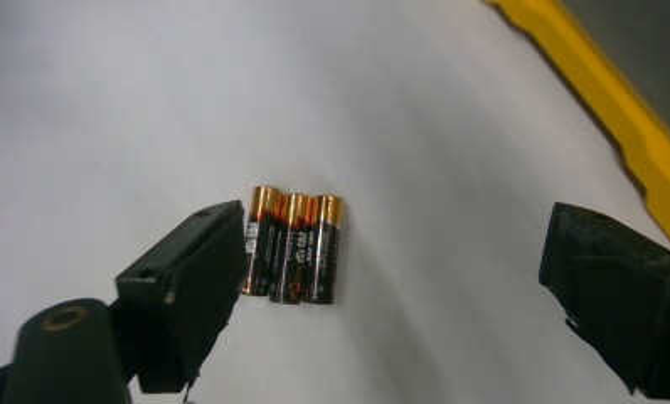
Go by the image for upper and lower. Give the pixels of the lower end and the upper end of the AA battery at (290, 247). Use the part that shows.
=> (285, 303) and (295, 193)
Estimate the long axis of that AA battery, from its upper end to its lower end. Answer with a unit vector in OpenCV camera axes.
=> (-0.07, 0.98, -0.20)
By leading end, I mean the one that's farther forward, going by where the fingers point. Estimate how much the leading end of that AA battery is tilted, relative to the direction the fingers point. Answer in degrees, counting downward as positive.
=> -60
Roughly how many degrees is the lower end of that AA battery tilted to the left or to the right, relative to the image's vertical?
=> 5 deg to the left
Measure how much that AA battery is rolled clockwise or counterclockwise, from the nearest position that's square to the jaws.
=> 3 deg clockwise
